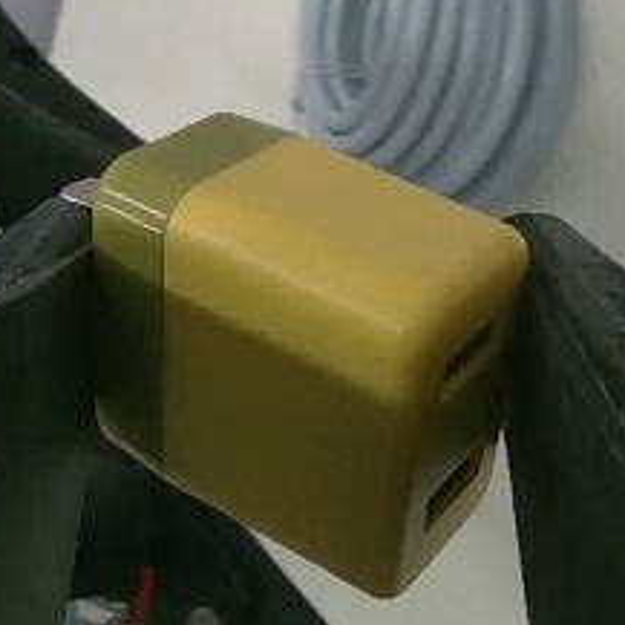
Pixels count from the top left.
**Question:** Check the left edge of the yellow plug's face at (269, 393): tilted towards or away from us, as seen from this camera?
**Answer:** Away

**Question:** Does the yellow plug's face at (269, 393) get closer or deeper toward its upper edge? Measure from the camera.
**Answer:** Closer

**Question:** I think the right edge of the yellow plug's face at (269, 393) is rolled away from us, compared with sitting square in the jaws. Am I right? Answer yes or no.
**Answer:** No

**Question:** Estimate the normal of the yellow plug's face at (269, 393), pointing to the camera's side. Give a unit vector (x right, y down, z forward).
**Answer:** (-0.52, 0.43, -0.73)

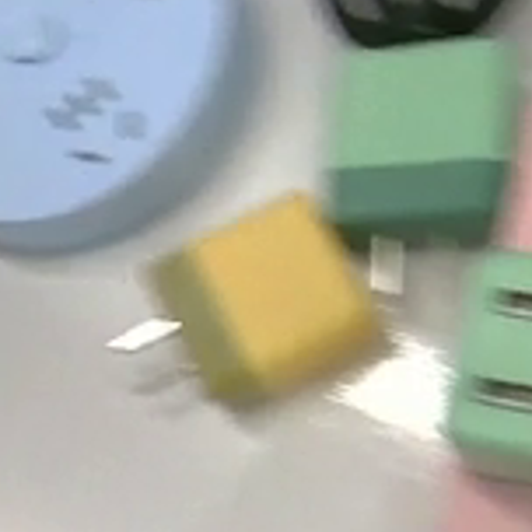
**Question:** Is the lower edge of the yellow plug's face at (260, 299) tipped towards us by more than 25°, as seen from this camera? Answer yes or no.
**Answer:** No

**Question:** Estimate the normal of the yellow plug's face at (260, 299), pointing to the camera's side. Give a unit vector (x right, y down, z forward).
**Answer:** (-0.21, -0.29, -0.93)

